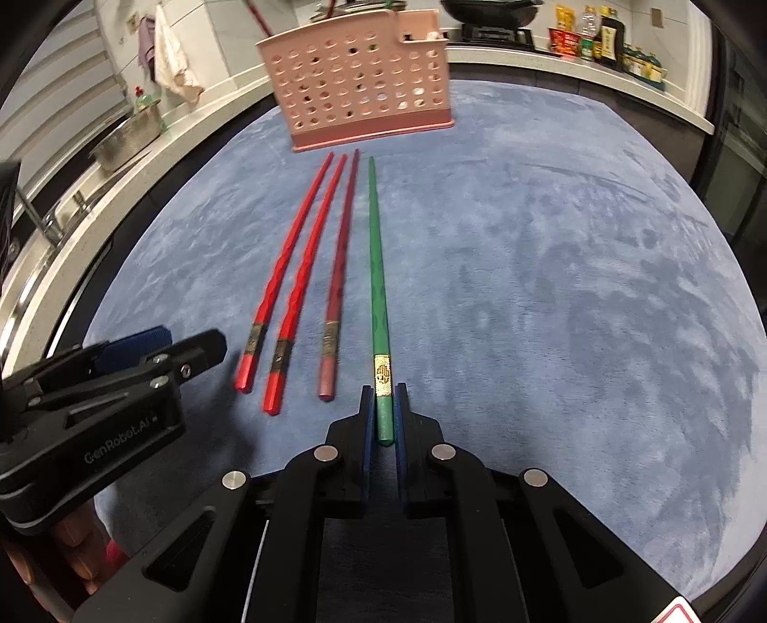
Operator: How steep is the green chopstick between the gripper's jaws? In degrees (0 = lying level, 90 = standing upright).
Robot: 1°
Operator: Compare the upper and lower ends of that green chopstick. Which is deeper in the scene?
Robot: the upper end
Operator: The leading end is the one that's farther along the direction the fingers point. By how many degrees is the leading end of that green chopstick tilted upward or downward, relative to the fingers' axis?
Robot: 41° upward
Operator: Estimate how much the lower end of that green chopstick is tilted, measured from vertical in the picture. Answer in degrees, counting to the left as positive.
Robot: -3
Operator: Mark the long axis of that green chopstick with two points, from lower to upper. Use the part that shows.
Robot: [387, 446] and [371, 157]
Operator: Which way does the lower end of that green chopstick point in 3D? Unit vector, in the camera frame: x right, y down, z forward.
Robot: (0.05, 0.81, -0.58)
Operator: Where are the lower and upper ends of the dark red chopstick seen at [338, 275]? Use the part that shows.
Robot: [325, 401] and [357, 150]
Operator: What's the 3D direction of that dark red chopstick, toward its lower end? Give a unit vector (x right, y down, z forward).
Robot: (0.00, 0.82, -0.57)
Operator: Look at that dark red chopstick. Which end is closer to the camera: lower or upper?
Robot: the lower end
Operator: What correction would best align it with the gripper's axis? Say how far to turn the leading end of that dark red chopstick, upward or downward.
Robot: turn it 42° downward
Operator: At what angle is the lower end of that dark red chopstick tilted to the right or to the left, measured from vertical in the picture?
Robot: 7° to the left
